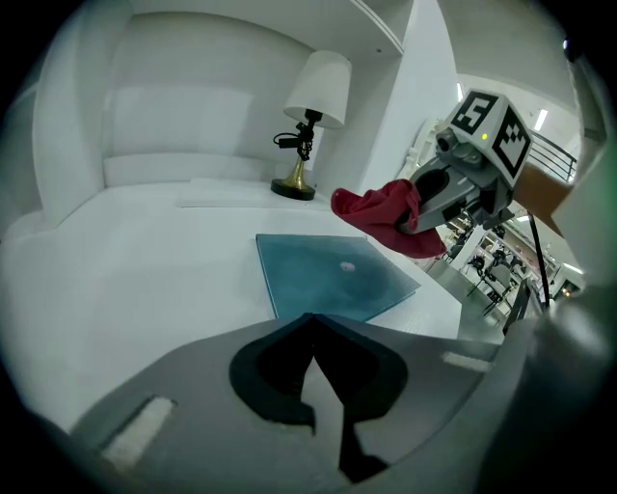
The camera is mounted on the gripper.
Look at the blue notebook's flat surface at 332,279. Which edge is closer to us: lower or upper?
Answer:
lower
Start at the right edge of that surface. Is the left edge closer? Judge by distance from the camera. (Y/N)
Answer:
Y
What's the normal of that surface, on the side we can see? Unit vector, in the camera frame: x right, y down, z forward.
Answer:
(0.27, -0.81, -0.52)
